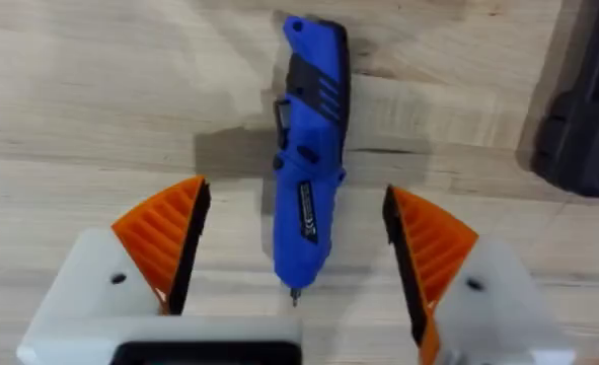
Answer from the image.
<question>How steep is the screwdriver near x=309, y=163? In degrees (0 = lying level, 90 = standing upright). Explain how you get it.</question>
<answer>Ends: upper x=324, y=18; lower x=293, y=303
Axis, lower to upper (right, down, forward): [0.10, -0.97, -0.23]
Up: [0.15, 0.30, -0.94]
Result: 4 deg</answer>
